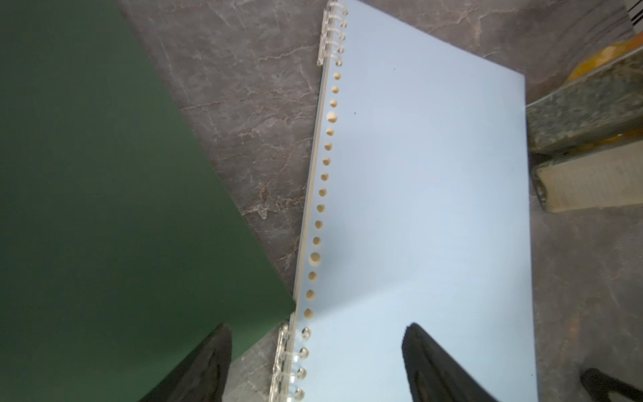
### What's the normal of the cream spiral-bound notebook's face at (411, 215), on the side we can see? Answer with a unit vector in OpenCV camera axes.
(0.25, -0.14, -0.96)

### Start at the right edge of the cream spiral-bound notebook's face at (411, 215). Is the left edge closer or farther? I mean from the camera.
closer

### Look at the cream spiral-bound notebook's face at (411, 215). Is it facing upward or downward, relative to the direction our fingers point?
up

